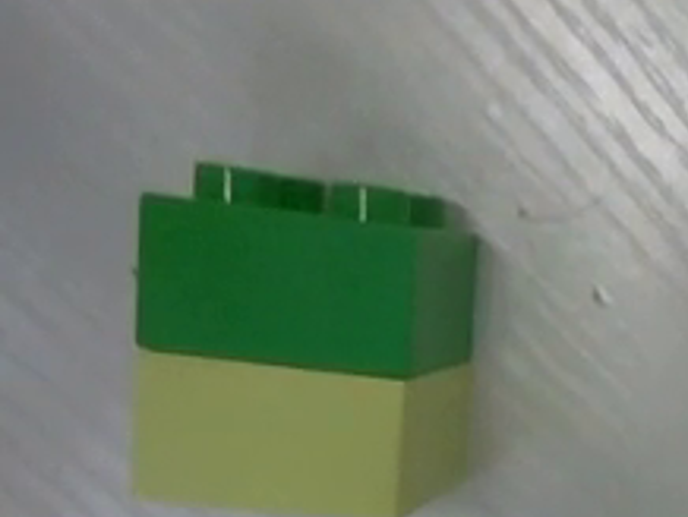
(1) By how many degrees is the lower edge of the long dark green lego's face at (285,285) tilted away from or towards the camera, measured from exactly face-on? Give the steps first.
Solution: Normal (right, down, forward): x=-0.30, y=-0.01, z=-0.96
Result: away from the camera by 1°
